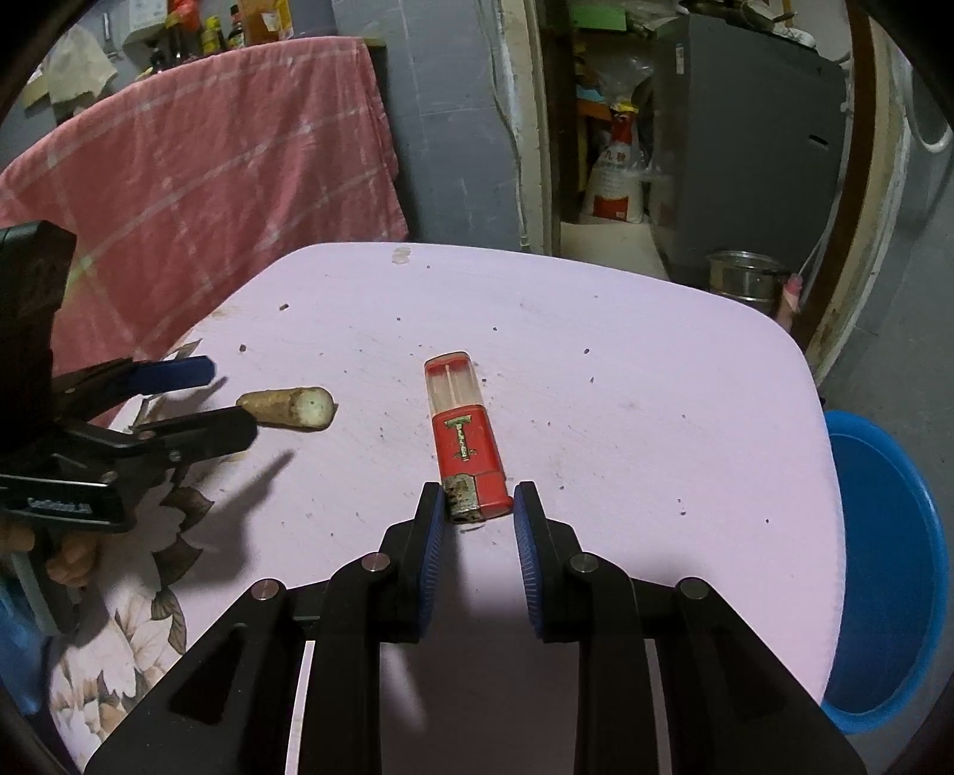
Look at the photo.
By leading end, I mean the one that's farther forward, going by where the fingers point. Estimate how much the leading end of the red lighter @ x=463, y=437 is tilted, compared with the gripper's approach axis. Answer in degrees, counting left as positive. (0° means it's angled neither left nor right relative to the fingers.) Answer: 13
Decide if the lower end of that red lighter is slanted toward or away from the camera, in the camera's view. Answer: Toward.
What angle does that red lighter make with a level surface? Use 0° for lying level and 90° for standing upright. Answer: 1°.
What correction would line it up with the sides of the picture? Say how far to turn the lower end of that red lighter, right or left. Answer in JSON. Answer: {"turn": "left", "degrees": 13}
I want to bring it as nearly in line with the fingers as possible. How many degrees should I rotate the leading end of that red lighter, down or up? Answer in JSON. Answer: {"turn": "down", "degrees": 32}
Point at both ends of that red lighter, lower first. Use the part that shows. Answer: x=482, y=520 and x=445, y=354
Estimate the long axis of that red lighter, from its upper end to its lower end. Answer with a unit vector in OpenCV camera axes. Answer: [0.20, 0.69, -0.69]
